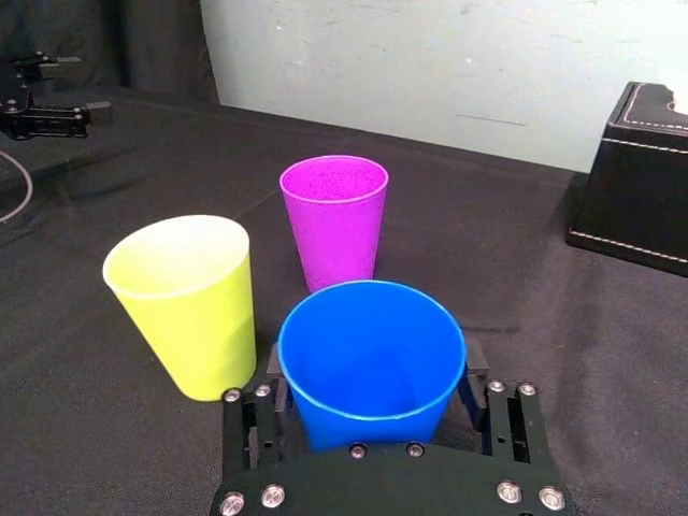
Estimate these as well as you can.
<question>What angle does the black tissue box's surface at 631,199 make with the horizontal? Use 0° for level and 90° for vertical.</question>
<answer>89 degrees</answer>
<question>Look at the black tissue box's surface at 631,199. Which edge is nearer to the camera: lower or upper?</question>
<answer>upper</answer>
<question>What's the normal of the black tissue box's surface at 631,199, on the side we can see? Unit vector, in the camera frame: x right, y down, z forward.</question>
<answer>[-0.57, 0.51, -0.64]</answer>
